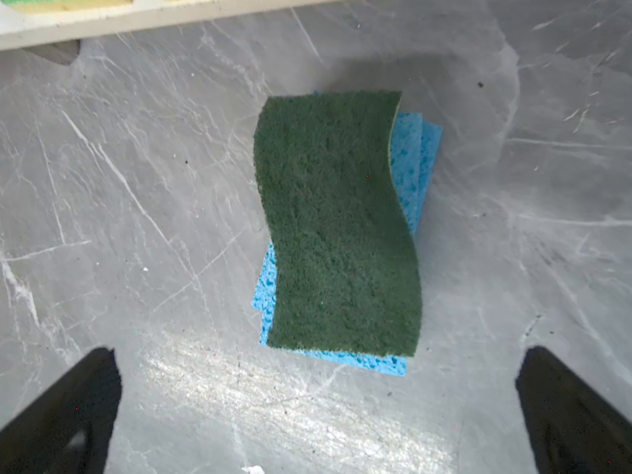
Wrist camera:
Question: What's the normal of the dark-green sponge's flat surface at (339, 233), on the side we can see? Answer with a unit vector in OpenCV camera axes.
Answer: x=-0.23, y=0.10, z=-0.97

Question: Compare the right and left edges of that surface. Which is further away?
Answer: The left edge.

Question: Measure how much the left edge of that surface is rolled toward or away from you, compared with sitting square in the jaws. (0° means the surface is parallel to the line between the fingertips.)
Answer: 13 deg away from me.

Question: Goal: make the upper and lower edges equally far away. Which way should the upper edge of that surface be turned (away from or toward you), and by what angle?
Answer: Turn it 5 deg away from me.

